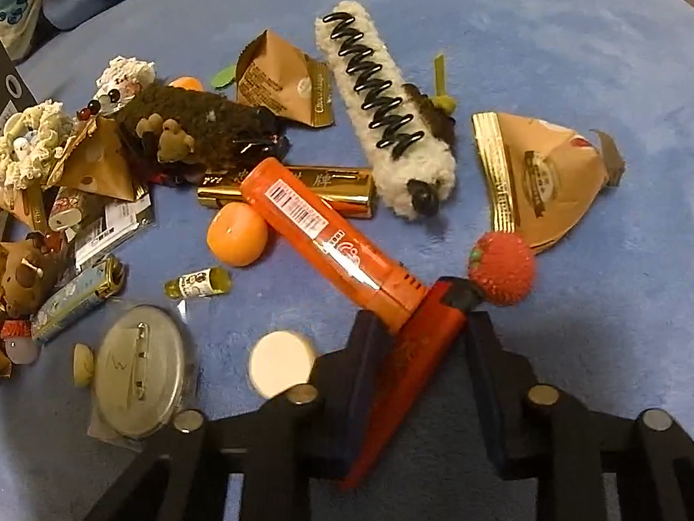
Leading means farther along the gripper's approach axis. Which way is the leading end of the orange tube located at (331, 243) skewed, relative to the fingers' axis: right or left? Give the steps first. Ends: left (253, 169); right (412, 314)
Axis, right to left (right, down, forward): (-0.72, -0.65, 0.26)
Fingers: (0.18, -0.36, 0.92)
Result: left
